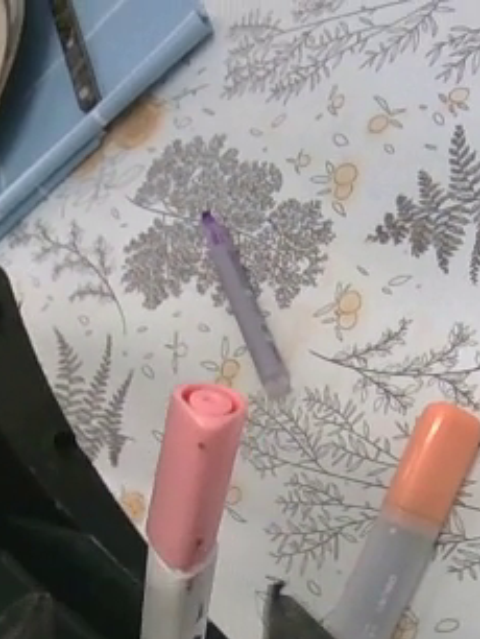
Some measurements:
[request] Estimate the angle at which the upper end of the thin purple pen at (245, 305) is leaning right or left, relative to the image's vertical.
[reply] 23 deg left
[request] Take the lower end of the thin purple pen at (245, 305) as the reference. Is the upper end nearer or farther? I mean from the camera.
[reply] farther
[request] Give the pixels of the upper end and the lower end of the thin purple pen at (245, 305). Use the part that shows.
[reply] (205, 212) and (283, 395)
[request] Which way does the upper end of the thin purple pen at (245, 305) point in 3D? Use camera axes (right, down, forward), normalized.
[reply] [-0.32, -0.75, 0.58]
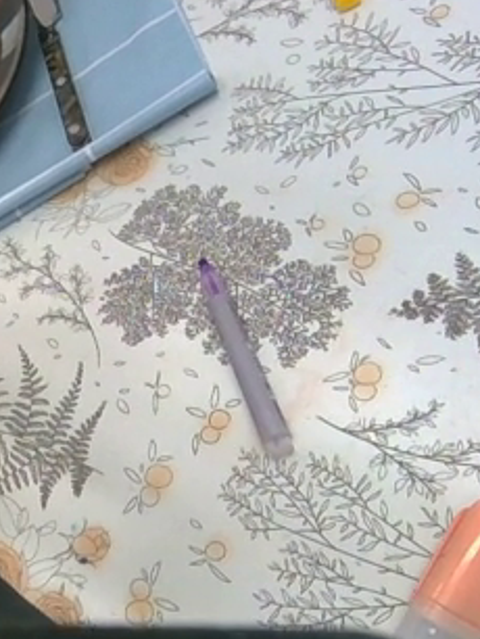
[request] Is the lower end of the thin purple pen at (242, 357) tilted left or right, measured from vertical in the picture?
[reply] right
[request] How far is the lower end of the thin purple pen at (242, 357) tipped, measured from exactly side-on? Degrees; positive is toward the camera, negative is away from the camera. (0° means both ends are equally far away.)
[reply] 29
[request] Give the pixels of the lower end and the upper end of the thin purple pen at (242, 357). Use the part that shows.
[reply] (284, 456) and (201, 260)
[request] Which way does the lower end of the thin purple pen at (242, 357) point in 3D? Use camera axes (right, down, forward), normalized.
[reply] [0.33, 0.79, -0.51]
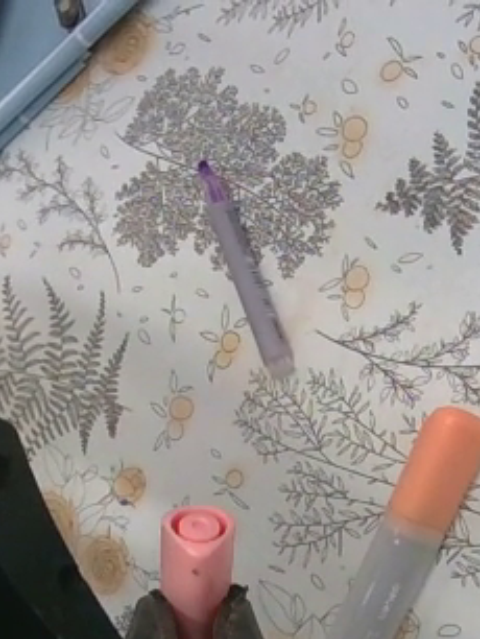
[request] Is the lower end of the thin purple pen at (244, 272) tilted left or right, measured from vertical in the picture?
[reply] right
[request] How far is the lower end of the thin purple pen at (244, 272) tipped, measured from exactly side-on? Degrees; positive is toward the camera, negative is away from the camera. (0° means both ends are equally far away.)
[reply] 31
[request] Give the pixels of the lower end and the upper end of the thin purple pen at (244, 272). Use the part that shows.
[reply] (285, 376) and (201, 161)
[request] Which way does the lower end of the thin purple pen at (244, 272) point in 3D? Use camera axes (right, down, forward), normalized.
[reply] [0.32, 0.83, -0.46]
